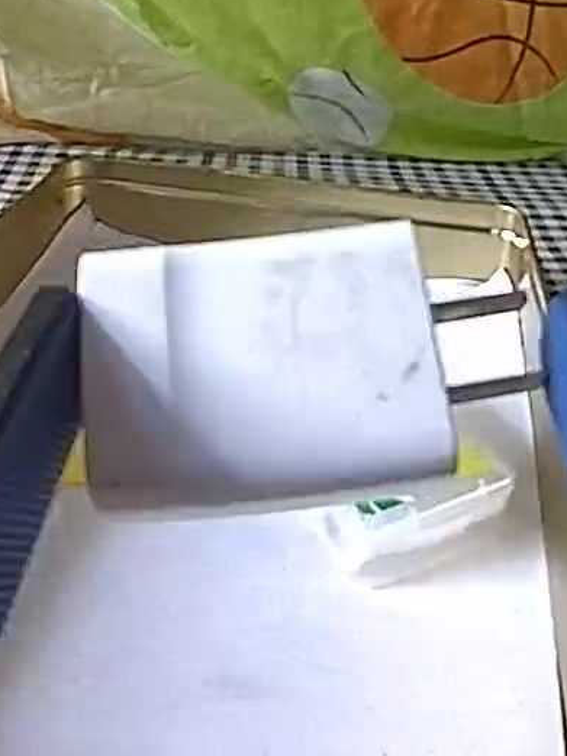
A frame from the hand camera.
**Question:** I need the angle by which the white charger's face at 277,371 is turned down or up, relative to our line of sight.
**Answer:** 13° up

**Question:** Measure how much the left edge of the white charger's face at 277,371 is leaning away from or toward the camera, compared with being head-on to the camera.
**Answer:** 2° away

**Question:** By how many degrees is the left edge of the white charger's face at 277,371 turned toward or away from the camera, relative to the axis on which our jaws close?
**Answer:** 1° away

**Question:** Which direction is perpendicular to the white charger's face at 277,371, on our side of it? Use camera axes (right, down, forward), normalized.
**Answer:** x=-0.03, y=-0.21, z=-0.98

